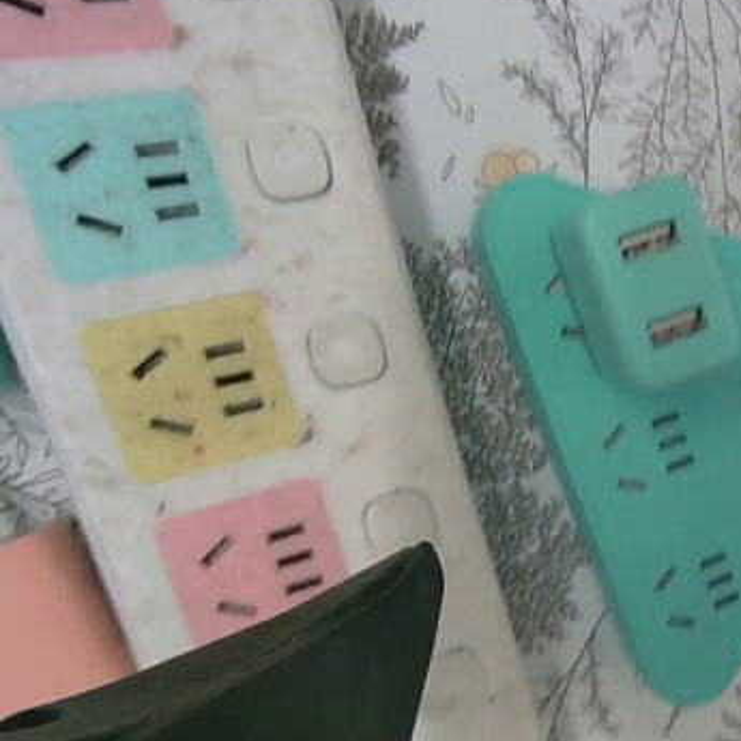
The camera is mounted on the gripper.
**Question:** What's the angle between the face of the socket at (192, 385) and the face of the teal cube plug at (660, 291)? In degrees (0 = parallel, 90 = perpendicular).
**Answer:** 10 deg

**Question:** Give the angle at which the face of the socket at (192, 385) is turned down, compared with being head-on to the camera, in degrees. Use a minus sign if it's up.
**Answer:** 1

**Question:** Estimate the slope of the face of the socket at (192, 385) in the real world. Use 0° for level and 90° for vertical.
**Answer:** 0 deg

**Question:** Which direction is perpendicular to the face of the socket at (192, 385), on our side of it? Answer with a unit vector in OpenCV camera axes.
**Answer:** [0.11, 0.00, -0.99]

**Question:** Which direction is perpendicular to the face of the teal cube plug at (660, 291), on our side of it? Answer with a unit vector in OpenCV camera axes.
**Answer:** [-0.04, 0.07, -1.00]

